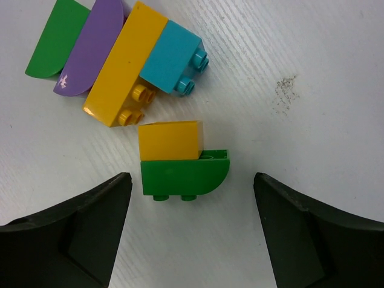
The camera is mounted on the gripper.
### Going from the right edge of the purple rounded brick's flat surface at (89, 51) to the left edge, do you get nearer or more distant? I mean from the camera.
More distant

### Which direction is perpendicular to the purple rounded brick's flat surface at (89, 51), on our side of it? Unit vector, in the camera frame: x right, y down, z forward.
x=-0.13, y=0.13, z=-0.98

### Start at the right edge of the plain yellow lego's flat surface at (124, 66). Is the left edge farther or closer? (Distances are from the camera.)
Farther

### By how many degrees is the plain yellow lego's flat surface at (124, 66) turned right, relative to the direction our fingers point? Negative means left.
-9

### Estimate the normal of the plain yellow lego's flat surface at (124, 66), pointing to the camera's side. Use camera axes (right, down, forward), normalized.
x=-0.13, y=0.13, z=-0.98

